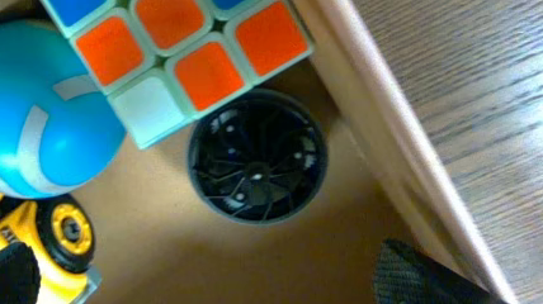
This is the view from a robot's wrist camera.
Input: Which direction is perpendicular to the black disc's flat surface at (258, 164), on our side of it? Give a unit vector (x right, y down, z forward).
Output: x=0.05, y=0.29, z=-0.96
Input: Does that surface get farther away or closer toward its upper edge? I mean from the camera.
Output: closer
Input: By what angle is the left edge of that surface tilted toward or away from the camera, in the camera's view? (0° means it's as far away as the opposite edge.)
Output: toward the camera by 1 degree
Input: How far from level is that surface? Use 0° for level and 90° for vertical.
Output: 2 degrees
